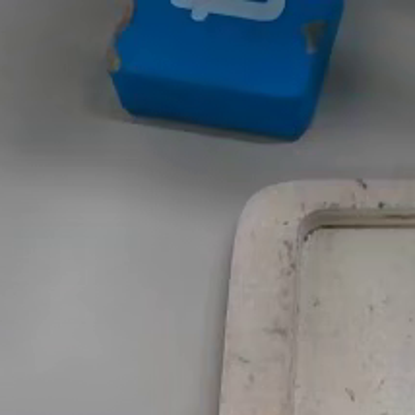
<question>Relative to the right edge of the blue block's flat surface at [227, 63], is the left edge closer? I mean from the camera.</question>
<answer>no</answer>
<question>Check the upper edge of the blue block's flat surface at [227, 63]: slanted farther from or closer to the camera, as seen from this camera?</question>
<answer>farther</answer>
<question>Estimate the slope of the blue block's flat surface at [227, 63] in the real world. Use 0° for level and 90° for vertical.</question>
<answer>2 deg</answer>
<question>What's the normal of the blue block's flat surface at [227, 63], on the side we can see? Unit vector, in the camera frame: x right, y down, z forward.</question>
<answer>(-0.22, -0.56, -0.80)</answer>
